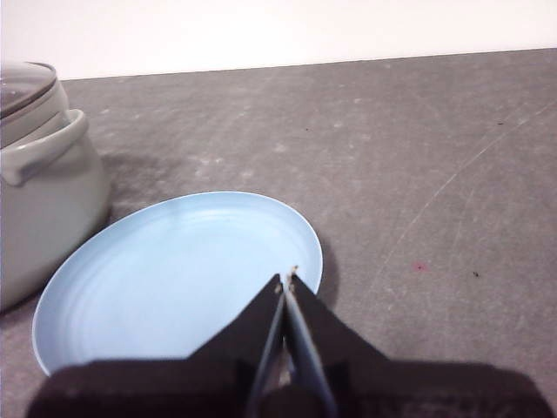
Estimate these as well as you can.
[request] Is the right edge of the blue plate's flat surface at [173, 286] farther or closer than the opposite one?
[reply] Closer
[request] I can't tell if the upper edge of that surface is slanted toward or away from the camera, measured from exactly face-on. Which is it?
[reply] Away
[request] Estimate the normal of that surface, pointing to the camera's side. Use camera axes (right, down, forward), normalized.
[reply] x=-0.13, y=-0.79, z=-0.60
